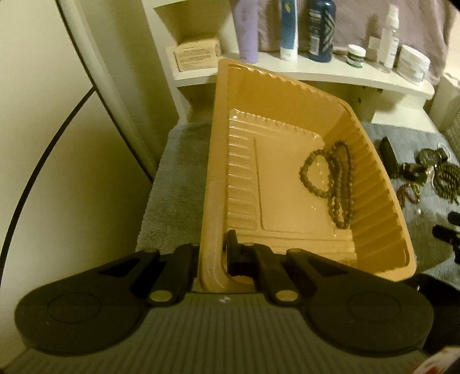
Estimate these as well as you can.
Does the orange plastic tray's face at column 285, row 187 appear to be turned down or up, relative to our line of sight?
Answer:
Up.
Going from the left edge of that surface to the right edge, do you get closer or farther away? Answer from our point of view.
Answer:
Farther away.
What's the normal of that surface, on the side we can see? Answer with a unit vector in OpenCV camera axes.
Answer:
(0.26, -0.51, -0.82)
